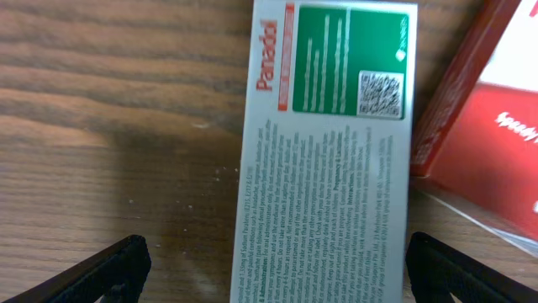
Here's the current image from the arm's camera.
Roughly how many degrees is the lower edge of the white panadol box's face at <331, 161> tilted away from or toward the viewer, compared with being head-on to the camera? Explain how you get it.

Normal (right, down, forward): (-0.05, -0.05, -1.00)
Result: Toward the viewer by 1 deg

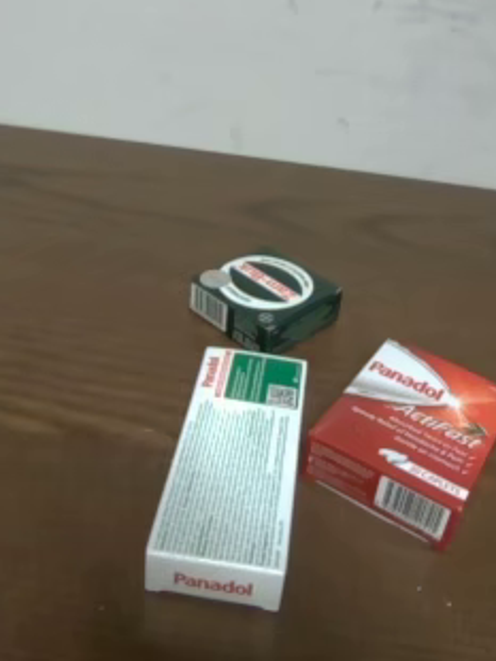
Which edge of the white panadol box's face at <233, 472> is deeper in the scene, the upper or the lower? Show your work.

Normal (right, down, forward): (0.07, -0.79, -0.61)
Result: The upper edge

